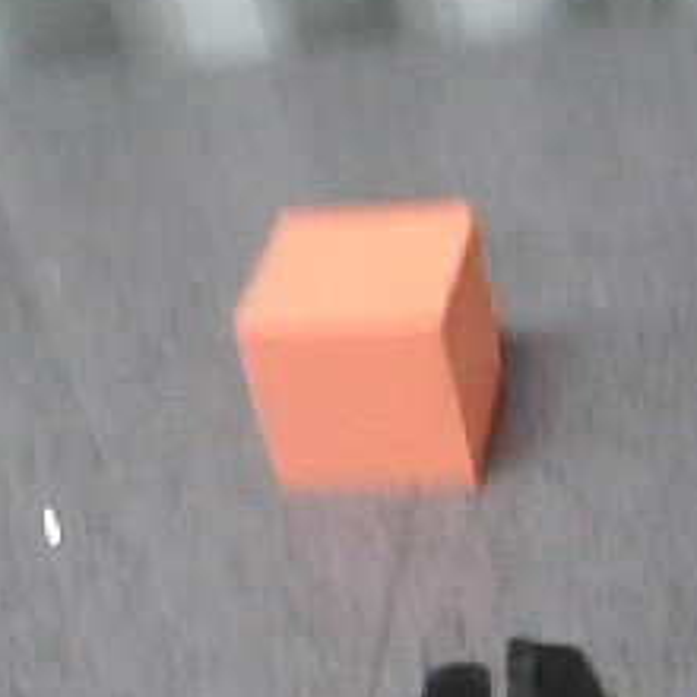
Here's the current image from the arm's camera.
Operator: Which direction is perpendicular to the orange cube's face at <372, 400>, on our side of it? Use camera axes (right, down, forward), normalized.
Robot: x=-0.18, y=0.62, z=-0.76
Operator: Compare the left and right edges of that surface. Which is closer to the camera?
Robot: Right
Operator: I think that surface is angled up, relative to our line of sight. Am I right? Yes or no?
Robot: No
